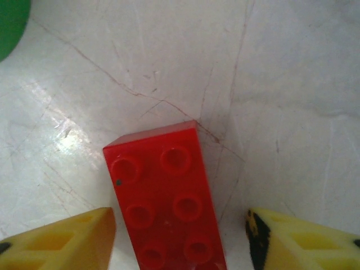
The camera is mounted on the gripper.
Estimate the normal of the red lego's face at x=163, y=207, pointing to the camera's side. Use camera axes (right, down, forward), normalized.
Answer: (-0.03, 0.22, -0.97)
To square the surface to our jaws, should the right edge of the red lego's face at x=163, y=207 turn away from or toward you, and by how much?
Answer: turn it 2° away from me
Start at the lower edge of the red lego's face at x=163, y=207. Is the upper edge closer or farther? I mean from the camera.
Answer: closer
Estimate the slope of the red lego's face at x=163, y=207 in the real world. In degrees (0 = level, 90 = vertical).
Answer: 3°
